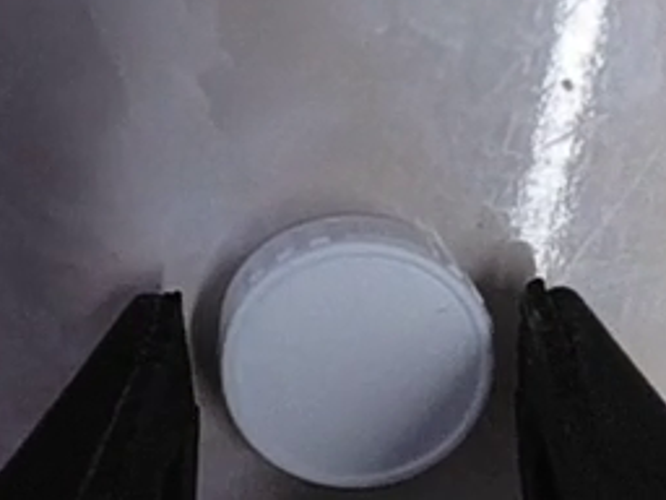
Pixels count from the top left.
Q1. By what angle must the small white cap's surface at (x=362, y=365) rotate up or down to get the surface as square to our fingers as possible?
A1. Turn it 33° down

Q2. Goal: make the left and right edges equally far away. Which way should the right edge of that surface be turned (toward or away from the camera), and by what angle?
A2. Turn it 5° toward the camera

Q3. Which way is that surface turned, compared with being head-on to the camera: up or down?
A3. Down

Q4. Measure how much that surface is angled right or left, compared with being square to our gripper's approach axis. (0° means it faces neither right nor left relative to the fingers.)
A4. 5° right

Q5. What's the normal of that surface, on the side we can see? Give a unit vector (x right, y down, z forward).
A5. x=0.05, y=0.27, z=-0.96

